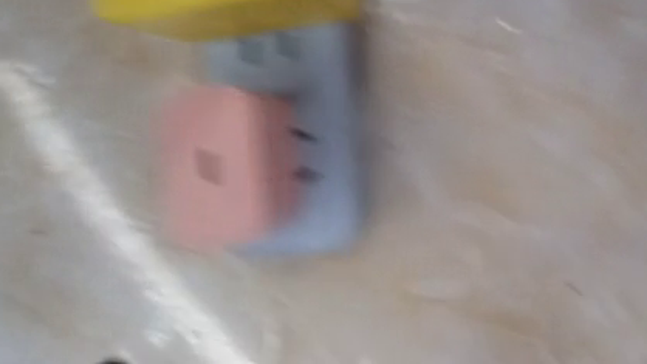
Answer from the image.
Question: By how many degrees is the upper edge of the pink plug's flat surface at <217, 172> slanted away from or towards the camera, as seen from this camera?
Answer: 2 degrees towards

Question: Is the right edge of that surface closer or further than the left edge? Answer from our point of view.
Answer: closer

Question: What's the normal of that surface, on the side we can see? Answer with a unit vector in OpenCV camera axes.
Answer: [-0.21, 0.05, -0.98]

